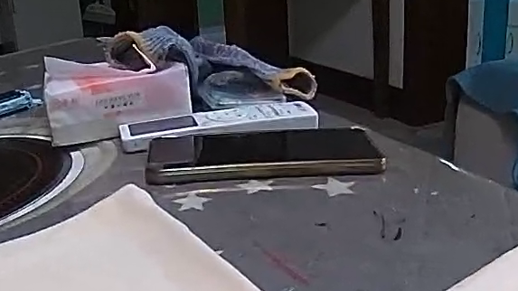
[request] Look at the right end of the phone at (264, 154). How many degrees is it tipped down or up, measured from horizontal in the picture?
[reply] 4 degrees up.
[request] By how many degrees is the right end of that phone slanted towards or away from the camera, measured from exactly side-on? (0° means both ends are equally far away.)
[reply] 7 degrees away.
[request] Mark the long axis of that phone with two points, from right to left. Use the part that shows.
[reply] (385, 149) and (144, 164)
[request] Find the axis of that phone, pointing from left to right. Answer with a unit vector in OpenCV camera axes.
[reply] (0.99, -0.07, 0.12)
